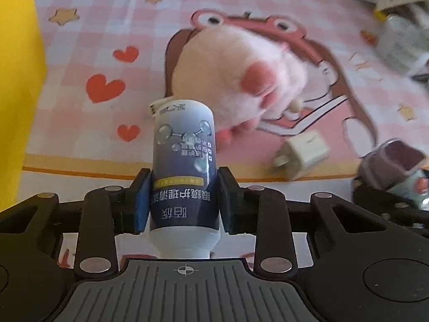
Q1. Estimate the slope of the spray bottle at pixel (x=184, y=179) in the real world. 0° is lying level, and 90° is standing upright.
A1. 7 degrees

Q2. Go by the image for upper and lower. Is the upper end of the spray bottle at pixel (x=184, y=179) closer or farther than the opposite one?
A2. Farther

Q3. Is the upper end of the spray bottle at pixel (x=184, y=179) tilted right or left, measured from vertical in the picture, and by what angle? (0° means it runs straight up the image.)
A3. Left by 1 degree

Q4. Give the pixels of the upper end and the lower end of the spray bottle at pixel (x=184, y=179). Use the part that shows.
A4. (x=184, y=98) and (x=185, y=259)

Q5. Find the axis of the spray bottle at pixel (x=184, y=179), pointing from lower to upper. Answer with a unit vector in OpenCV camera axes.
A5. x=-0.06, y=-0.91, z=0.40

